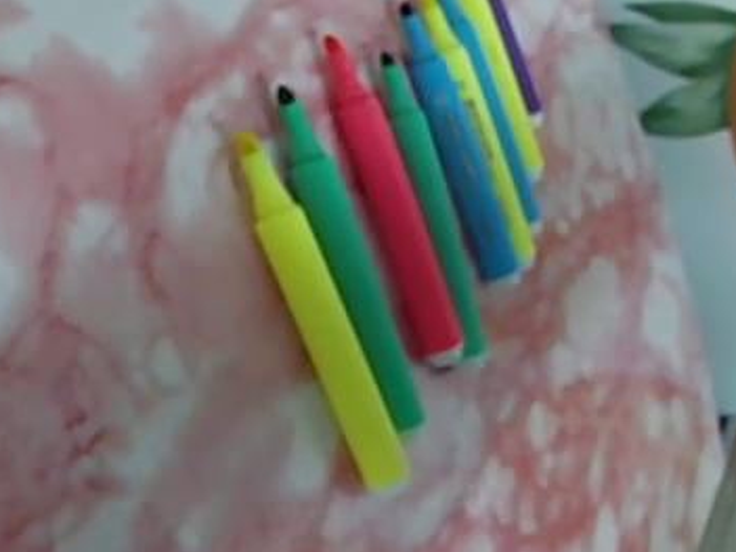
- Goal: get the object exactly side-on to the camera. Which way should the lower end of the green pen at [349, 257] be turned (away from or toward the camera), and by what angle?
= turn it toward the camera by 7 deg
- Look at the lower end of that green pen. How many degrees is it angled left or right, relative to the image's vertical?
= right by 21 deg
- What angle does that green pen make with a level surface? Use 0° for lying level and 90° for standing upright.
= 3 deg
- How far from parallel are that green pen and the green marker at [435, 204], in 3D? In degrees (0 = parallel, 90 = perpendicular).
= 6 deg
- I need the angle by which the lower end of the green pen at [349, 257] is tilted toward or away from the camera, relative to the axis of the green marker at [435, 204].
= away by 4 deg
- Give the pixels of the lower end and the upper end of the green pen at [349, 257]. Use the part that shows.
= [415, 429] and [280, 86]
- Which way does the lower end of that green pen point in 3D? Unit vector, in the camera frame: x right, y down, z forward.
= x=0.36, y=0.92, z=0.14
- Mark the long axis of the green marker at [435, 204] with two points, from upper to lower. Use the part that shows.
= [384, 54] and [482, 355]
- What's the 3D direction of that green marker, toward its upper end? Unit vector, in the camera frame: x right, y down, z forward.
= x=-0.31, y=-0.95, z=-0.06
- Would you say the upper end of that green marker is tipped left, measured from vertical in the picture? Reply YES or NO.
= YES
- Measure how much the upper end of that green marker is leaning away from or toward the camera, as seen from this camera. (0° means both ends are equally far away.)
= 0 deg
